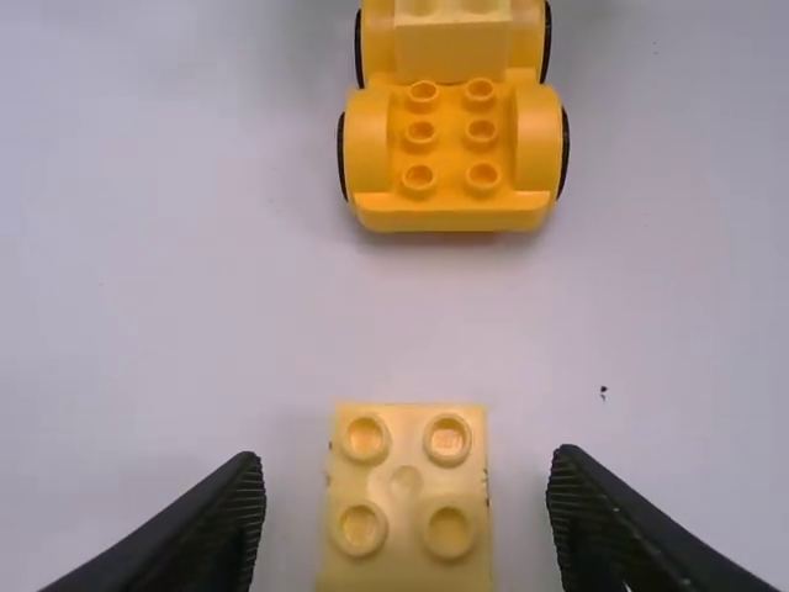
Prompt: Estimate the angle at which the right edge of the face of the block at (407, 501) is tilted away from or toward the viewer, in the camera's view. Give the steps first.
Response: Normal (right, down, forward): (-0.13, -0.47, -0.87)
Result: 6° toward

